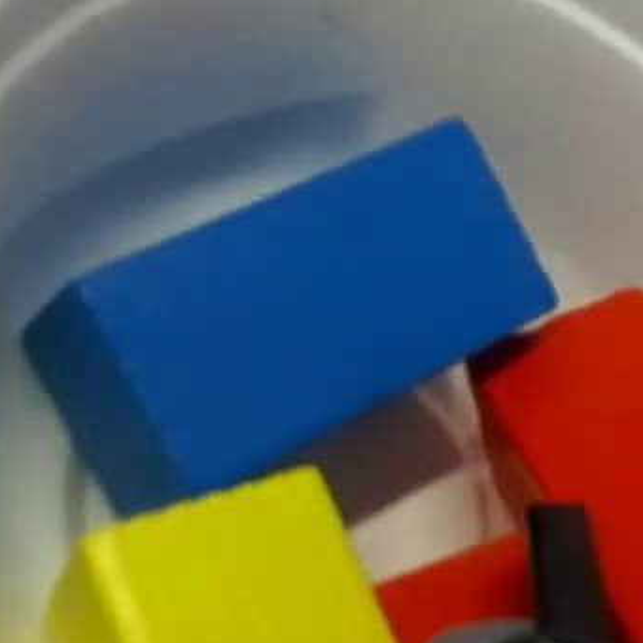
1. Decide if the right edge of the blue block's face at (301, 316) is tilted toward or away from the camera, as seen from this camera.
Away.
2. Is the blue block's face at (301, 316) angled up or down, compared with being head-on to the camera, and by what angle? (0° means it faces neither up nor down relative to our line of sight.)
20° up.
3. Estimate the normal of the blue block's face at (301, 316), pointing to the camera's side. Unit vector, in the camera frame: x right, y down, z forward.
x=0.34, y=-0.32, z=-0.88
